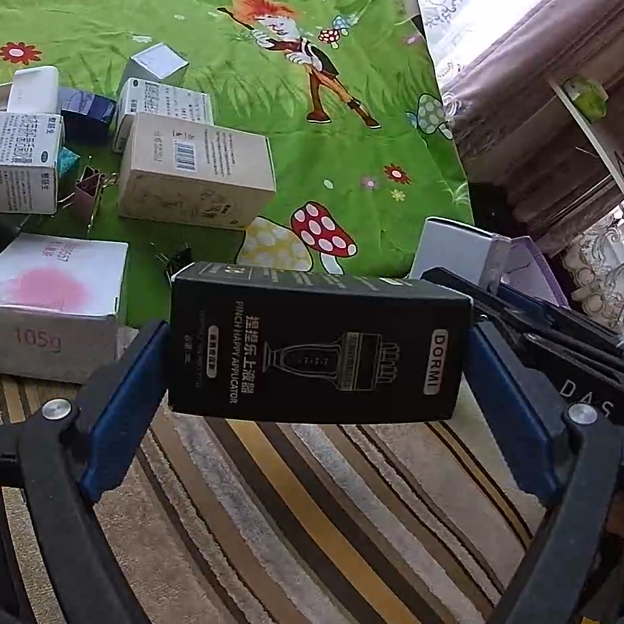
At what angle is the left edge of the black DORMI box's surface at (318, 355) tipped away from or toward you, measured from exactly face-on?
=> 5° toward me
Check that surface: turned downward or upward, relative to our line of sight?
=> Downward
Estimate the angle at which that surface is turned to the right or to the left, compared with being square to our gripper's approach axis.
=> 4° to the right
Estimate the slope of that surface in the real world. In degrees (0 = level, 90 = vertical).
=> 43°
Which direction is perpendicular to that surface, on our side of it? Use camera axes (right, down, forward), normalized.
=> x=0.06, y=0.20, z=-0.98
